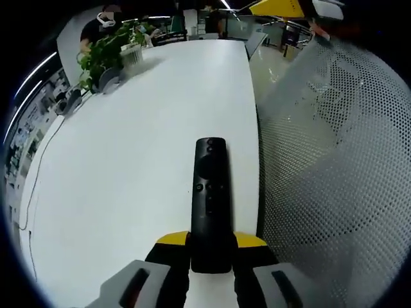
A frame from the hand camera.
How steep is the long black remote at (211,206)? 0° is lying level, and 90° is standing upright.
1°.
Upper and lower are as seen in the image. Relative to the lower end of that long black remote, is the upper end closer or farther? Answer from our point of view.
Farther.
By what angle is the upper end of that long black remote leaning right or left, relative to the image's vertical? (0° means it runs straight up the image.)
1° left.
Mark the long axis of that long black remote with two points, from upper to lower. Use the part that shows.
(210,137) and (212,273)
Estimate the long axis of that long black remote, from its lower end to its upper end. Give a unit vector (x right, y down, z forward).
x=0.01, y=-0.83, z=0.56
